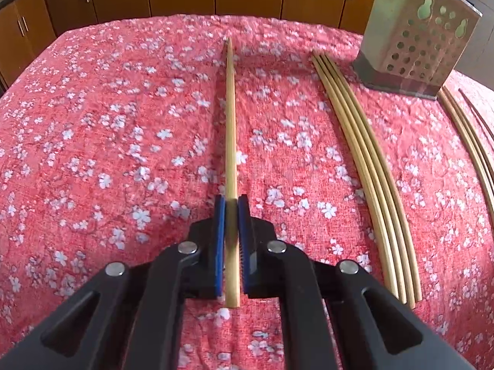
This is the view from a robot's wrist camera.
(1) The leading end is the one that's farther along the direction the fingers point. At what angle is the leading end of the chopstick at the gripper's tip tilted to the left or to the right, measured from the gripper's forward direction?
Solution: 0°
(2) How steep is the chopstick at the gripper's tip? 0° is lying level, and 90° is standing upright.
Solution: 2°
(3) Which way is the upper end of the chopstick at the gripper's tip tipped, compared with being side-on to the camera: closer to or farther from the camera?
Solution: Farther
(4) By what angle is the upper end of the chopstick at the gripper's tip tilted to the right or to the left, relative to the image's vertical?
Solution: Left by 1°
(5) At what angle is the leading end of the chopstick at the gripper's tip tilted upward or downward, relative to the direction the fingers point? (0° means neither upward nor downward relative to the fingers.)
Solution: Up by 34°
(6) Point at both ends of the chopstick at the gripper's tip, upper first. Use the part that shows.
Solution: (229, 38) and (232, 307)
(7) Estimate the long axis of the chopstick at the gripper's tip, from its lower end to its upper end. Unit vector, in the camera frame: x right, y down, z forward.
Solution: (-0.05, -0.86, 0.52)
